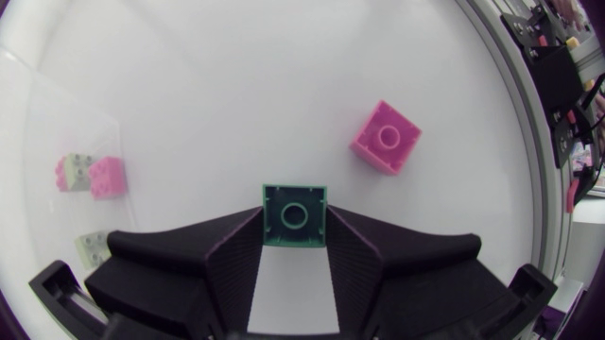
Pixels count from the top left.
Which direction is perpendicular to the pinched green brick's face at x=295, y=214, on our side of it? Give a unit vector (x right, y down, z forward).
x=0.00, y=-0.12, z=-0.99

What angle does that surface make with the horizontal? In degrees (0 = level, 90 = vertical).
5 deg

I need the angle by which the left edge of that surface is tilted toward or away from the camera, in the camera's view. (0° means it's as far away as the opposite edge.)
2 deg away from the camera

